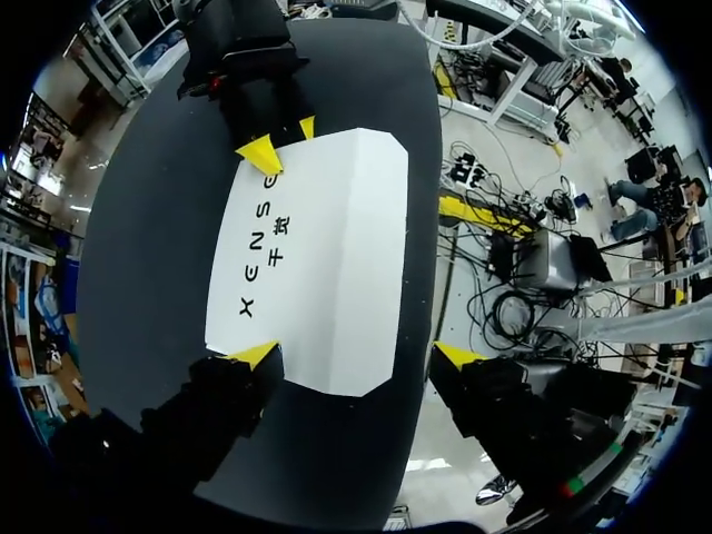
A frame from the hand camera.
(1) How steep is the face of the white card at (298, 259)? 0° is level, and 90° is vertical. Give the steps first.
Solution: Normal (right, down, forward): x=-0.38, y=-0.19, z=-0.90
Up: x=0.01, y=-0.15, z=-0.99
Result: 24 degrees
